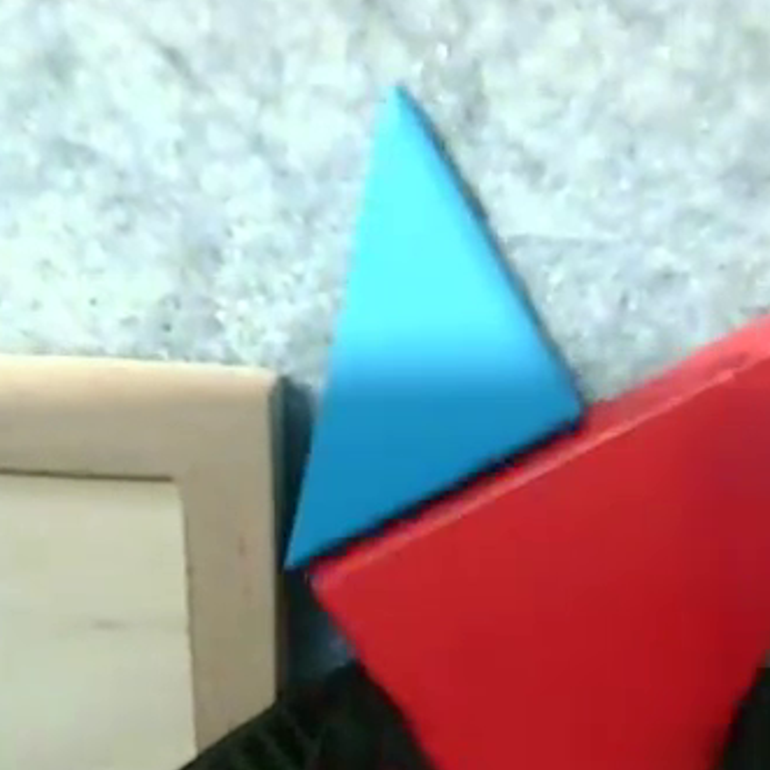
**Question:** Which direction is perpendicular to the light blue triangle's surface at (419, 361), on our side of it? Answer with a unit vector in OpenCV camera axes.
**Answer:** [-0.15, 0.21, -0.97]

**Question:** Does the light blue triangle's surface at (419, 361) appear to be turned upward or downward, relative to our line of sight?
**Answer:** down

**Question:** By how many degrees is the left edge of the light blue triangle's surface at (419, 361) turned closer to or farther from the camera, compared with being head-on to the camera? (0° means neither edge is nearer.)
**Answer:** 7° farther

